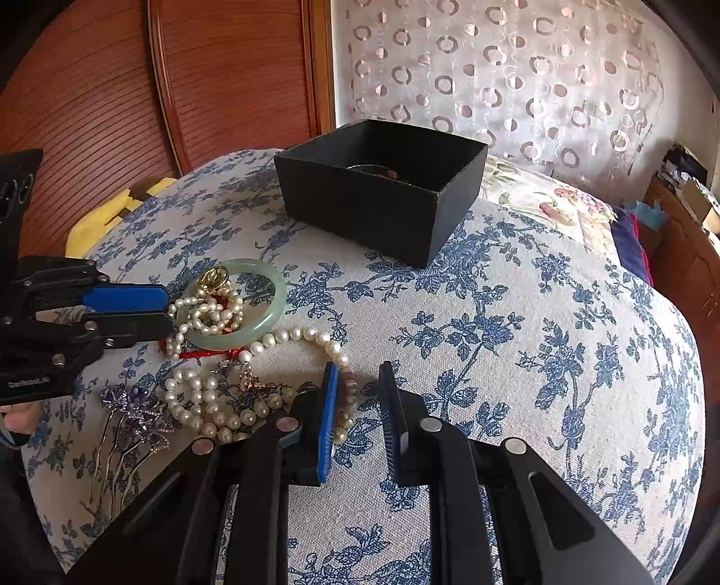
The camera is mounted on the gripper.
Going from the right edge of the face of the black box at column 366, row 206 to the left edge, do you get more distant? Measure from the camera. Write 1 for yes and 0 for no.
1

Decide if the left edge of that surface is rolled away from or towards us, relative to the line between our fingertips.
away

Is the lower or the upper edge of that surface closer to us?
upper

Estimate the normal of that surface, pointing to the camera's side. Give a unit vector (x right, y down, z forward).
x=-0.57, y=0.63, z=-0.53

